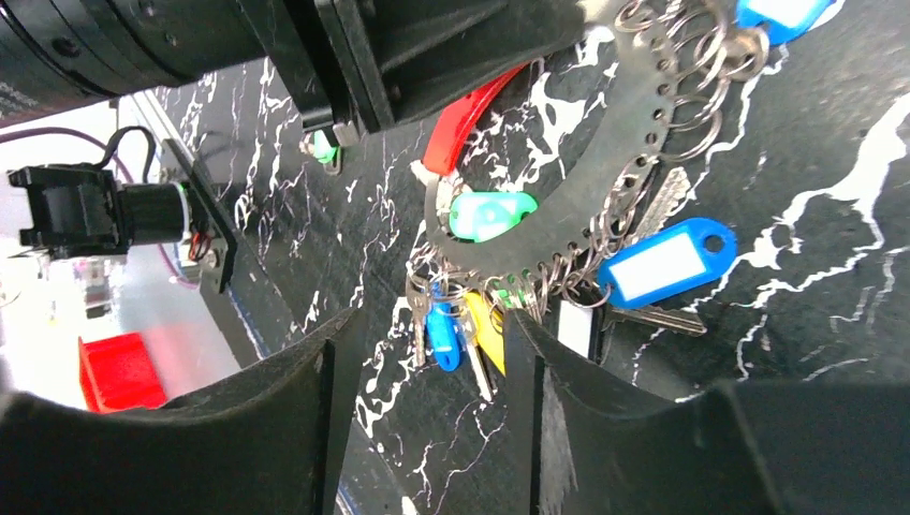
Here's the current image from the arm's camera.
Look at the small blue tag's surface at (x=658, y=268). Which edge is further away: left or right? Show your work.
Normal (right, down, forward): [-0.68, 0.10, -0.72]
Result: Left

